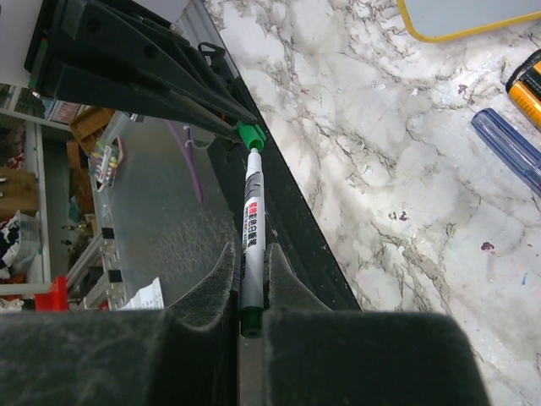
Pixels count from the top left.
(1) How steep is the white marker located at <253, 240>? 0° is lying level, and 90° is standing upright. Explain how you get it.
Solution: Ends: upper <254, 148>; lower <252, 337>
Axis, lower to upper (right, down, forward): (-0.03, -0.56, 0.83)
Up: (-0.67, -0.13, -0.73)
Result: 31°
